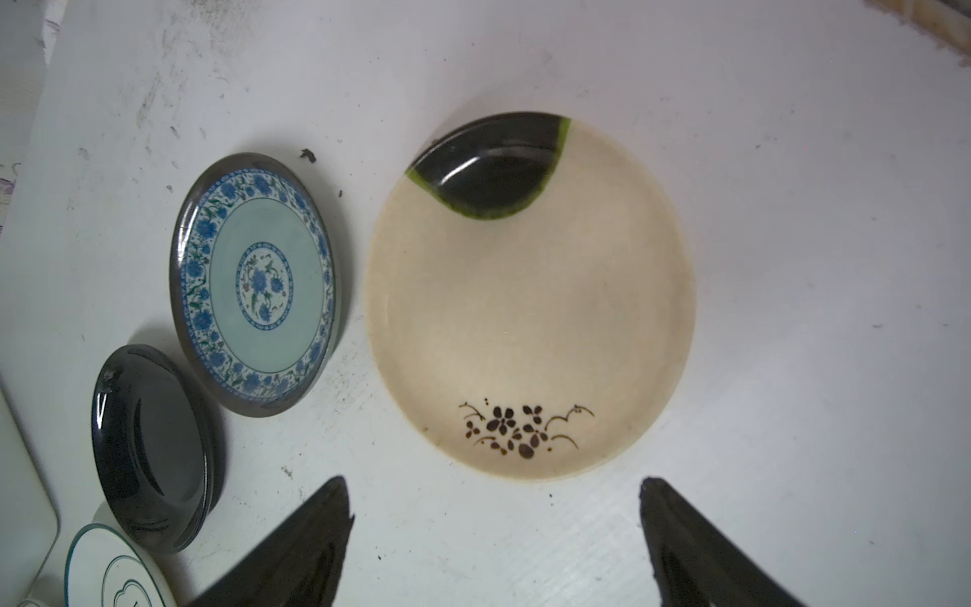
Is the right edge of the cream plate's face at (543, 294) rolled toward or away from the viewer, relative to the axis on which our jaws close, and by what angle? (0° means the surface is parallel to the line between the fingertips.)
toward by 22°
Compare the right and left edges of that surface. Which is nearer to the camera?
right
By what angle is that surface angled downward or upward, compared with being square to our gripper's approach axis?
up by 24°
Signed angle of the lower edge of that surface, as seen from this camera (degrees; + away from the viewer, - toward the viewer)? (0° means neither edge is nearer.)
2
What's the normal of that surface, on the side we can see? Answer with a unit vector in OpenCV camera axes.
(-0.38, 0.06, -0.92)
